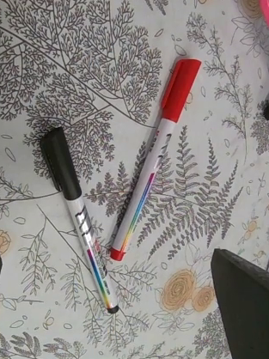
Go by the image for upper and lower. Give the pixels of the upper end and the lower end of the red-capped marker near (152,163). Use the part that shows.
(190,57) and (116,260)
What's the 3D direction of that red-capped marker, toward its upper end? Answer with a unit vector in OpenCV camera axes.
[0.34, -0.94, -0.05]
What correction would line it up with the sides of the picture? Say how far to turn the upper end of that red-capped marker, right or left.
turn it 20 degrees left
